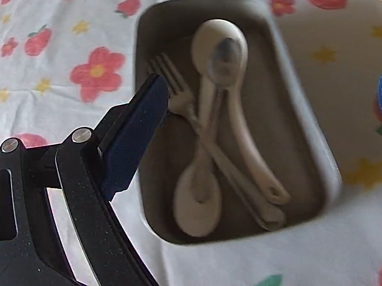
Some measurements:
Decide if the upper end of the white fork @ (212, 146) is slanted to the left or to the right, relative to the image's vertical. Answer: To the left.
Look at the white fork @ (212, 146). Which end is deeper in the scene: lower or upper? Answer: The upper end.
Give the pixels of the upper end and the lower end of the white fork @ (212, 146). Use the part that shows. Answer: (157, 55) and (277, 229)
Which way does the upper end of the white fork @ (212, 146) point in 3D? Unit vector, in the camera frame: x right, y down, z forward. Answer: x=-0.47, y=-0.80, z=0.37
